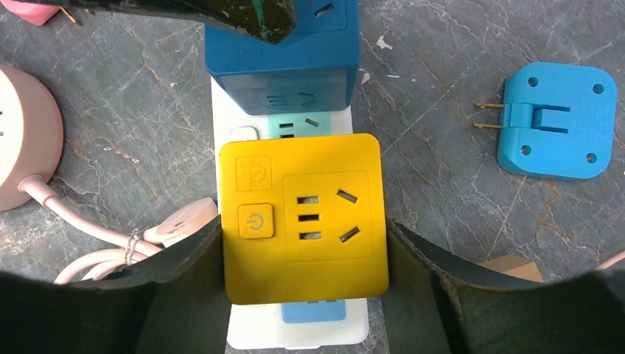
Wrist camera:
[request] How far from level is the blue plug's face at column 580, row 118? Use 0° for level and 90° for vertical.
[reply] 1 degree.
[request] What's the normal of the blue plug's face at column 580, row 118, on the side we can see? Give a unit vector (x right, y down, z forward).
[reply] x=-0.07, y=-0.06, z=-1.00
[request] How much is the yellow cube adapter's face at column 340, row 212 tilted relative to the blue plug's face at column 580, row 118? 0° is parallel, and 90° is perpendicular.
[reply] 4 degrees.
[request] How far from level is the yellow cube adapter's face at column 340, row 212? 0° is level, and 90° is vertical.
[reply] 3 degrees.
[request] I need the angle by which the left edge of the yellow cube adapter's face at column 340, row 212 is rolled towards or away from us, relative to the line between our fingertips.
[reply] Away from us by 1 degree.
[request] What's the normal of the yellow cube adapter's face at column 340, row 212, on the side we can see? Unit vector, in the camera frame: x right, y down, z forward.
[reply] x=-0.01, y=-0.05, z=-1.00
